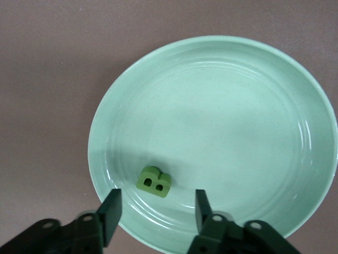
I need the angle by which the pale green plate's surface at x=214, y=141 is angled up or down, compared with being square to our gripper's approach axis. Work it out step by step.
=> Normal (right, down, forward): x=-0.07, y=0.32, z=-0.95
Fingers: x=0.01, y=-0.08, z=1.00
Result: 14° down.
